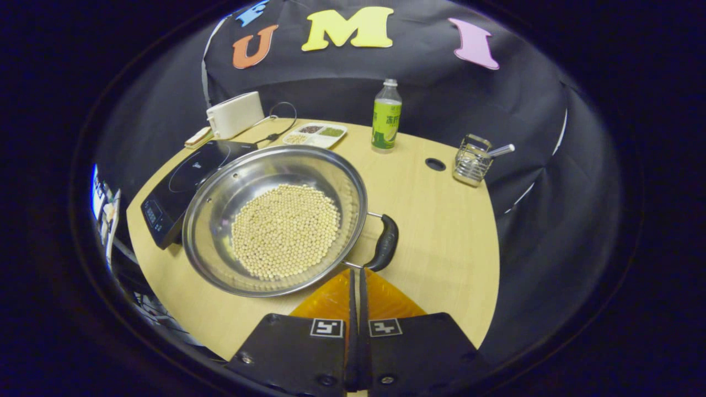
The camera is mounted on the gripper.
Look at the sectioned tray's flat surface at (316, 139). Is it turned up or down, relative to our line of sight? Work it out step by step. Normal (right, down, forward): (0.04, -0.65, -0.76)
Result: Up
